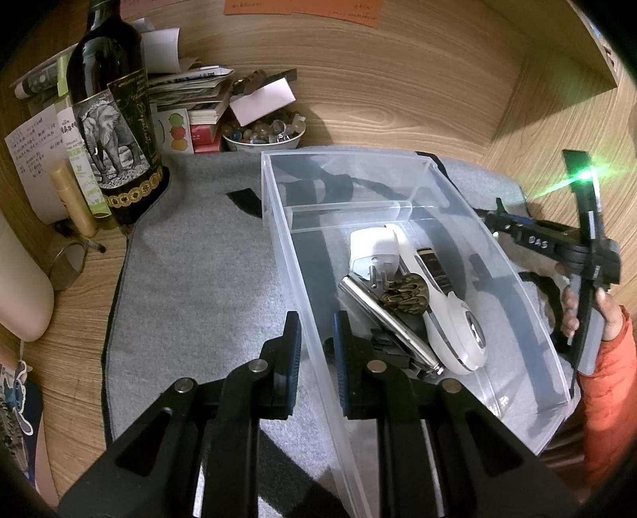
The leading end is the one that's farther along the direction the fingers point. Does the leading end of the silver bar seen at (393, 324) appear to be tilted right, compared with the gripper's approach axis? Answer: No.
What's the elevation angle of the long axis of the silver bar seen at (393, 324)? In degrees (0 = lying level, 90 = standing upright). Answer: 1 deg.
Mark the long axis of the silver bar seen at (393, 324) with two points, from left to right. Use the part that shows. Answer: (344, 277) and (442, 371)
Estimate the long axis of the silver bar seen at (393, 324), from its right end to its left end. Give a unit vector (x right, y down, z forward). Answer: x=-0.67, y=-0.64, z=0.38
